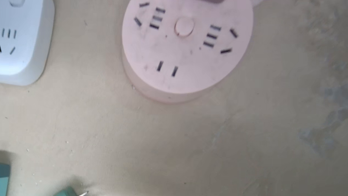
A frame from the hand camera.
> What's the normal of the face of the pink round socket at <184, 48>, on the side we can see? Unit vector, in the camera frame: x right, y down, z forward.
(0.21, -0.27, -0.94)
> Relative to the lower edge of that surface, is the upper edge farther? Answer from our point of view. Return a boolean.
true
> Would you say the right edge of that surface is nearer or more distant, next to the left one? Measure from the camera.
more distant
